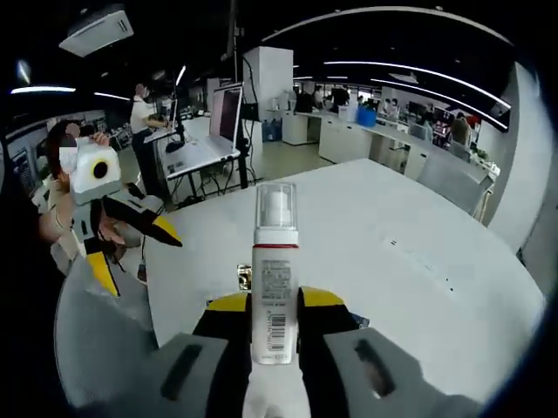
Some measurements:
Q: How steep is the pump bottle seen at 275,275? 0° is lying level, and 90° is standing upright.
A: 42°
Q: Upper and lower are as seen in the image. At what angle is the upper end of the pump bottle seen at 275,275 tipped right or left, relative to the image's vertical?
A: right by 2°
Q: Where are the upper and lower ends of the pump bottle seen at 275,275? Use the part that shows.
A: 278,182 and 272,365
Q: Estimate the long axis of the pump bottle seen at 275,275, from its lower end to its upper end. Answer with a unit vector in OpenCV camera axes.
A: x=0.03, y=-0.98, z=0.22
